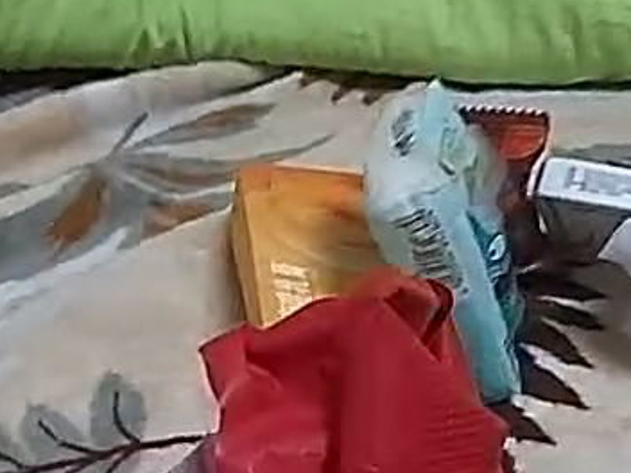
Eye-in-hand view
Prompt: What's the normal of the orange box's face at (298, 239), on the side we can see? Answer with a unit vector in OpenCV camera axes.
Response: x=0.17, y=-0.87, z=-0.47

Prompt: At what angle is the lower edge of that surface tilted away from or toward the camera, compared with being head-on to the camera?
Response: 61 degrees toward.

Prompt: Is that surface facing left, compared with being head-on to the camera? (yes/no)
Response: No.

